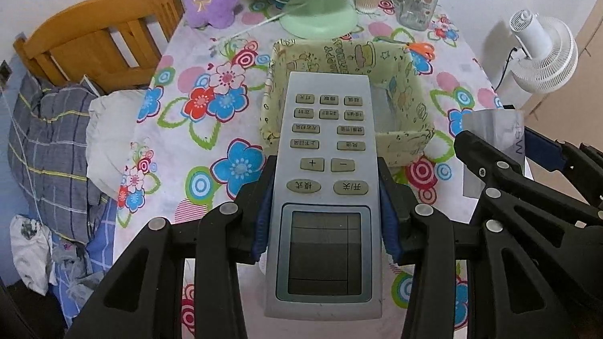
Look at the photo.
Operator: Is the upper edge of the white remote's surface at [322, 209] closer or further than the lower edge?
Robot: further
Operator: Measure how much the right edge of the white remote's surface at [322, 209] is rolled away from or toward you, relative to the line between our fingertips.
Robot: away by 1°
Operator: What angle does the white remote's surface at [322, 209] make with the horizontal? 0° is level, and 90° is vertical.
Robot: 2°
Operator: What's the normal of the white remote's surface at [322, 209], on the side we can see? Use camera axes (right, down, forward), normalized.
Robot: x=-0.05, y=-0.37, z=-0.93
